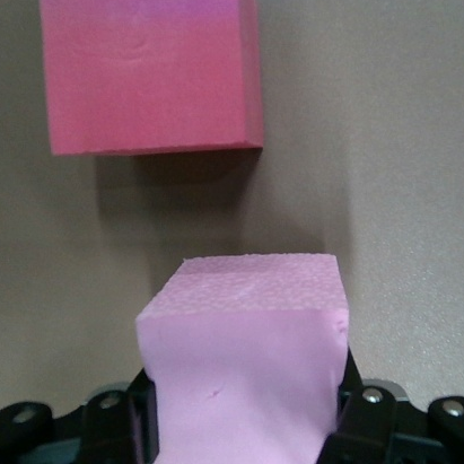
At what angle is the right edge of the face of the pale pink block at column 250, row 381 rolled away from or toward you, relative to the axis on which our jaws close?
Toward me by 2°.
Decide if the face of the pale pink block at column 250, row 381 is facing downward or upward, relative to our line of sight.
Downward.
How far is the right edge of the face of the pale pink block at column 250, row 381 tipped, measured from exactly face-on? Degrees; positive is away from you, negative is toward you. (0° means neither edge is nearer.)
-6
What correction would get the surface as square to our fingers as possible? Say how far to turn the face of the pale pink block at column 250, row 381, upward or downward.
Turn it upward by 1°.
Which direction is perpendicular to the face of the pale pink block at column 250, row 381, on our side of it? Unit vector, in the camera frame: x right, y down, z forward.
[-0.14, 0.21, -0.97]
